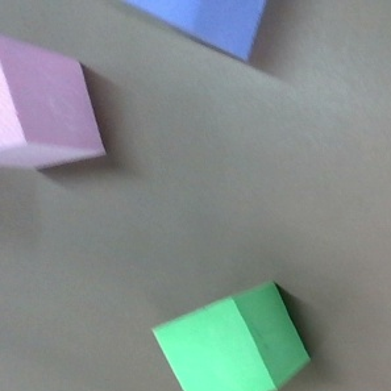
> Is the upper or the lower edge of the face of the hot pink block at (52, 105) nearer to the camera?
Lower
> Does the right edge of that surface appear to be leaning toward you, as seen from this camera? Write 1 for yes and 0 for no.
0
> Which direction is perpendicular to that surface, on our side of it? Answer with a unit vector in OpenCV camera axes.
x=0.83, y=-0.20, z=-0.51
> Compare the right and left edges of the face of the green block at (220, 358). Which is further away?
Left
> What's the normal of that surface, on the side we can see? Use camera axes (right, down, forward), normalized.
x=-0.51, y=0.02, z=-0.86
